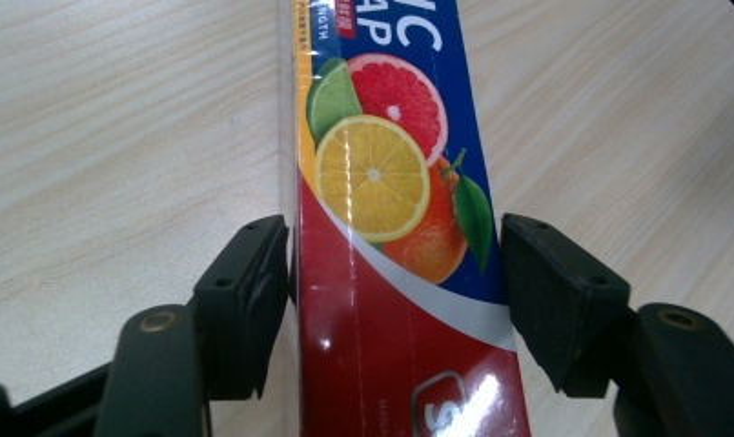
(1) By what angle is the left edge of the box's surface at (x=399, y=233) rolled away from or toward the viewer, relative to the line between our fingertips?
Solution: toward the viewer by 7 deg
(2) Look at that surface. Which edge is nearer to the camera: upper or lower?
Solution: the lower edge
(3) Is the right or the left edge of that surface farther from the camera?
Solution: the right edge
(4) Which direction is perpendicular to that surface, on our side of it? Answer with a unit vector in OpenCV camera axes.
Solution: [0.15, -0.33, -0.93]
